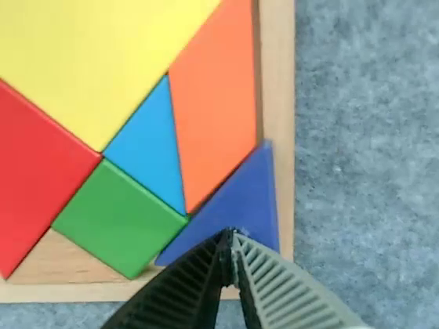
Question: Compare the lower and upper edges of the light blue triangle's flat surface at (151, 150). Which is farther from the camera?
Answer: the lower edge

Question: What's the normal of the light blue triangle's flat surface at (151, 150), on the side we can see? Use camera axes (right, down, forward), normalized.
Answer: x=-0.05, y=0.35, z=-0.93

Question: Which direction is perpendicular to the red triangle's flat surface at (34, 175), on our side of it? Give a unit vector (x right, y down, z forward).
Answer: x=-0.11, y=0.35, z=-0.93

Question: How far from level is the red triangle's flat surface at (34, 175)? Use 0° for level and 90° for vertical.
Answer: 3°

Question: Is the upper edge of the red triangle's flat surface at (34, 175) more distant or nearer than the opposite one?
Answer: nearer

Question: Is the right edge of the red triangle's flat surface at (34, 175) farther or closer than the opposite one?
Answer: closer

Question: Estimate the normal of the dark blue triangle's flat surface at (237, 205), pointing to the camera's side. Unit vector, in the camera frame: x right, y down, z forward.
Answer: x=-0.12, y=0.37, z=-0.92

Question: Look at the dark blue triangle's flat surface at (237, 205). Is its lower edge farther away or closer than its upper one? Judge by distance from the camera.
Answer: farther away

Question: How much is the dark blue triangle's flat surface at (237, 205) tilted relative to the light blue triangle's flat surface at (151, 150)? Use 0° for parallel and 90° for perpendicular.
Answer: 4°

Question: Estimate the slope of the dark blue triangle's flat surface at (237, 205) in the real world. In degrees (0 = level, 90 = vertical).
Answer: 4°

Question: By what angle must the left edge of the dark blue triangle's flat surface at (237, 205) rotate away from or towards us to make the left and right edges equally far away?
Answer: turn it 5° towards us

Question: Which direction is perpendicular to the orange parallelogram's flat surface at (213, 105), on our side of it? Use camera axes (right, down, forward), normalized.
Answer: x=-0.07, y=0.35, z=-0.93

